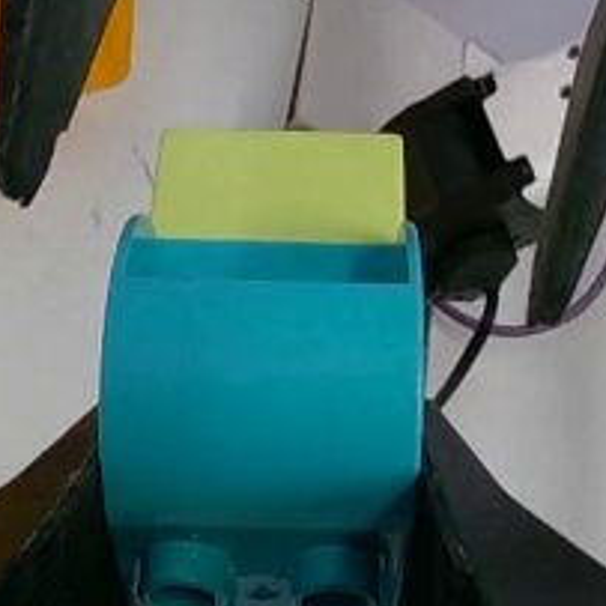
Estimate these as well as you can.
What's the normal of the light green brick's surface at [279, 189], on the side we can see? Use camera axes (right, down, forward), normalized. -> x=-0.03, y=-0.54, z=-0.84
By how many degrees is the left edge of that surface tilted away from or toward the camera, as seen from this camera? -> 3 degrees away from the camera
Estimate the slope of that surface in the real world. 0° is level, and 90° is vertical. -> 39 degrees
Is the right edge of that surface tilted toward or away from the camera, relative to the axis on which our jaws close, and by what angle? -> 1 degree toward the camera
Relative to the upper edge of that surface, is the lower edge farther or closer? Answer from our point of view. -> closer
